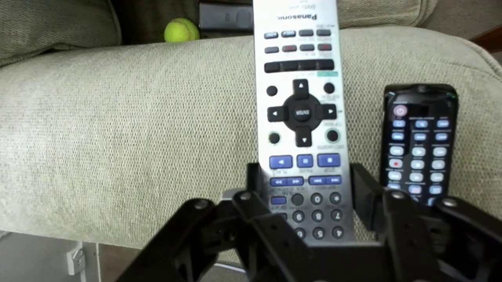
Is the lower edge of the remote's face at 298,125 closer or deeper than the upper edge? closer
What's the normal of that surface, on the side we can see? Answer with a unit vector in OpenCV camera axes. x=-0.06, y=-0.12, z=-0.99
